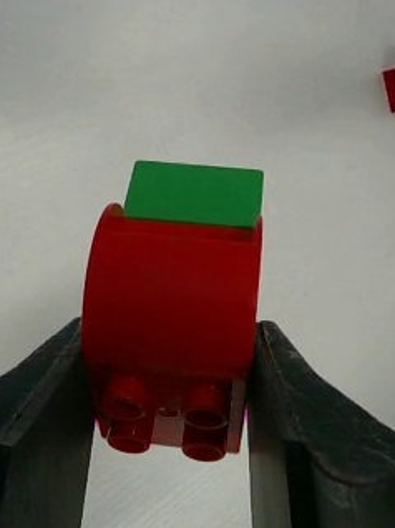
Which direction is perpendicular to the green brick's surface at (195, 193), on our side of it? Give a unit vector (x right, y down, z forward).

(-0.01, -0.65, -0.76)

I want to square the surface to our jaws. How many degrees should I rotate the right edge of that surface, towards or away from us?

Turn it away from us by 1 degree

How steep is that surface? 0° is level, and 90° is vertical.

53 degrees

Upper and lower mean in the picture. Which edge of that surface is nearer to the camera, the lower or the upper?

Lower

